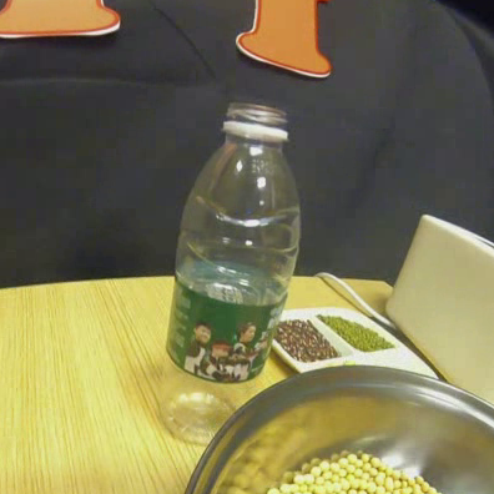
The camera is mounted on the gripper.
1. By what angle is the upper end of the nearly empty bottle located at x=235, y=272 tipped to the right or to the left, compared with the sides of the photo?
11° right.
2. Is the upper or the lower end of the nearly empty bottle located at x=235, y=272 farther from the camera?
Lower.
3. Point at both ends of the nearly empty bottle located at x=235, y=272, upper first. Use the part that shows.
x=259, y=104 and x=193, y=441
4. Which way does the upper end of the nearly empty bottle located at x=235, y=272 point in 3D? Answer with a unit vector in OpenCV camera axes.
x=0.19, y=-0.96, z=-0.20
